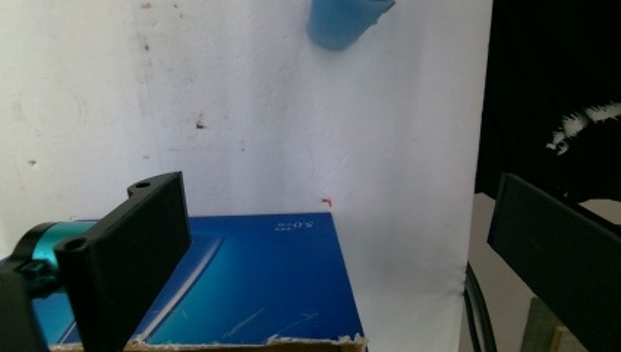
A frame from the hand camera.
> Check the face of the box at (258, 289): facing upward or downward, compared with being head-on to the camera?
upward
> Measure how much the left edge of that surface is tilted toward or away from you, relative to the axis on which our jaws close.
0 degrees
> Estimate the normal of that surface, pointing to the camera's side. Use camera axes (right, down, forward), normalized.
[-0.01, -0.97, -0.25]
